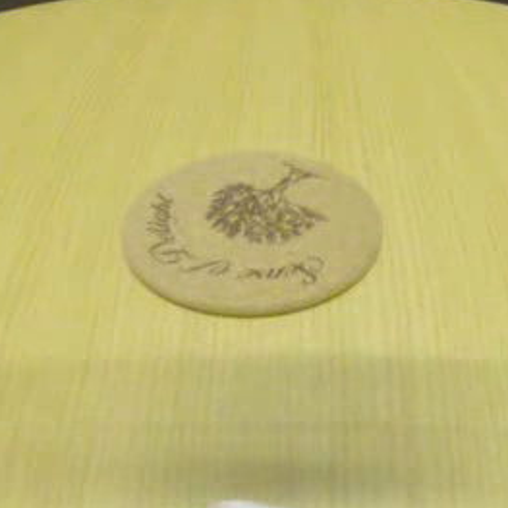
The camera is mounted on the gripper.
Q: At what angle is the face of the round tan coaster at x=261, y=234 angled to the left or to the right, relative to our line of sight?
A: right by 1°
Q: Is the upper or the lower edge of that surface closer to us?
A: lower
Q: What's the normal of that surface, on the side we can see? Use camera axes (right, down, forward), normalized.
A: [0.00, -0.67, -0.74]
